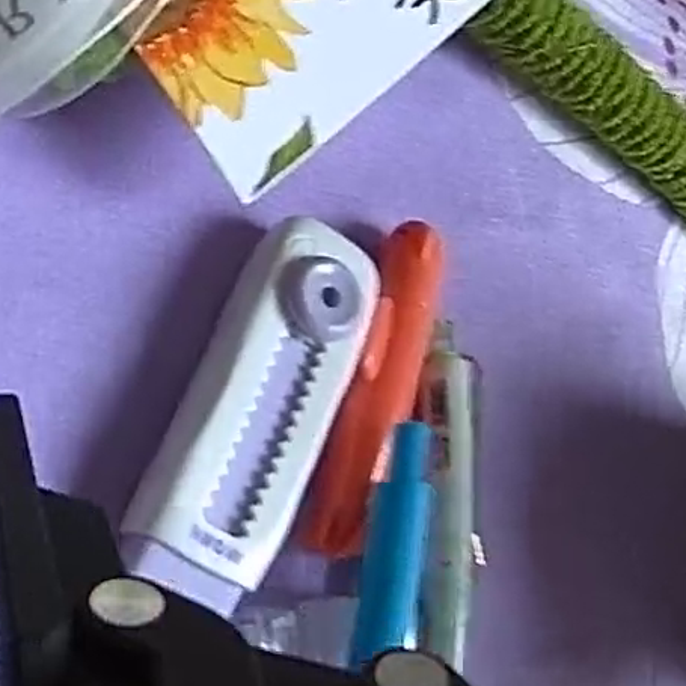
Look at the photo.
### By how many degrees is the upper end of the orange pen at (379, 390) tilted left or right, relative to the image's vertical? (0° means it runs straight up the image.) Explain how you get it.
Ends: upper (430, 225); lower (318, 552)
Result: 19° right

